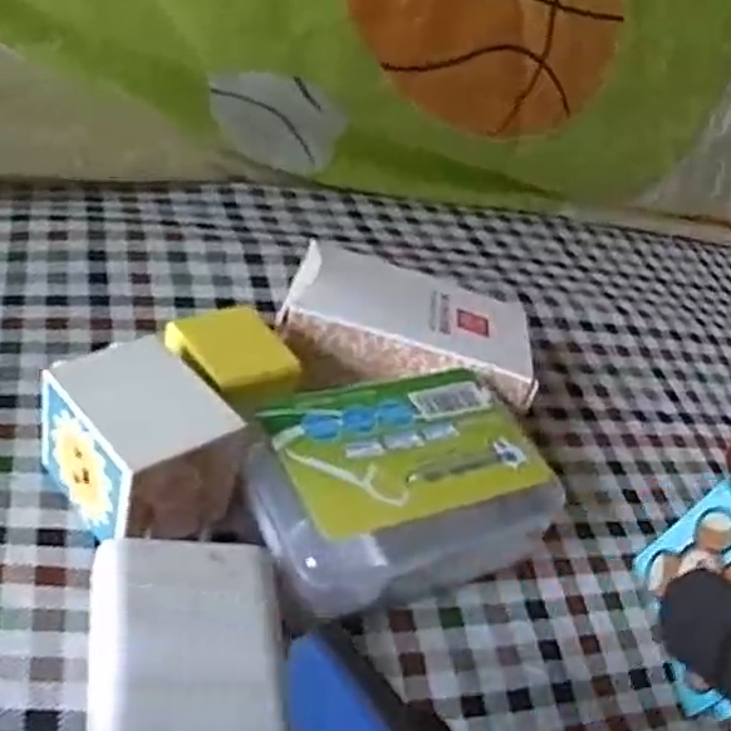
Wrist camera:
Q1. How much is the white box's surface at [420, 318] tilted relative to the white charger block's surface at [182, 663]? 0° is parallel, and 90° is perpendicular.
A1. 2°

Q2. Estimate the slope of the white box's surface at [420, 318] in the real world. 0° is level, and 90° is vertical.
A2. 1°

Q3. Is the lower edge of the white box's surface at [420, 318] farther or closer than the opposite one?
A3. Closer

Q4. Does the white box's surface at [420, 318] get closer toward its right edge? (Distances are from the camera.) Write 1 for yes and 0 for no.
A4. 0

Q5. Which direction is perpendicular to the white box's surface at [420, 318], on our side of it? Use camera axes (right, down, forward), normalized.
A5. [0.26, -0.76, -0.60]

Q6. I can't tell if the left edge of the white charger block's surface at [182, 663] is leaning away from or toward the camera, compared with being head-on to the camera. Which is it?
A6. Toward the camera

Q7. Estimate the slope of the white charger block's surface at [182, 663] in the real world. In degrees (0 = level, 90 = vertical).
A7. 1°

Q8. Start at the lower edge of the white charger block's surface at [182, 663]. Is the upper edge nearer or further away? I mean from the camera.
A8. Further away

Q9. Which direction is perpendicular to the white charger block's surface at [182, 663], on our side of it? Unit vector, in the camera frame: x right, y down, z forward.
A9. [0.27, -0.78, -0.56]

